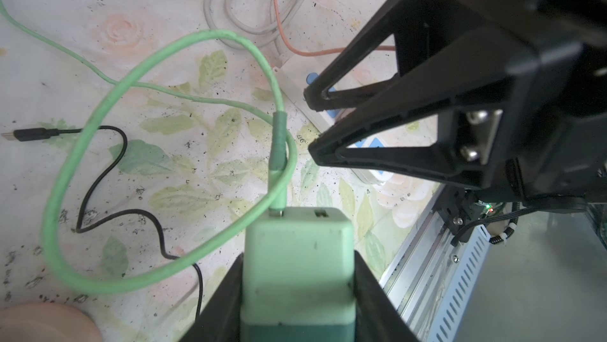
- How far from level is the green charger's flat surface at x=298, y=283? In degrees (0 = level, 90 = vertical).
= 23°
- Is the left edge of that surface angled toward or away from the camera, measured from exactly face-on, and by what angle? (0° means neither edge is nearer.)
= toward the camera by 2°
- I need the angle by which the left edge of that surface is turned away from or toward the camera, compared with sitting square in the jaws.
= toward the camera by 1°
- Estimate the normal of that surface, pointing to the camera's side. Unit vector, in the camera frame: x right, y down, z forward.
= (0.06, 0.02, -1.00)
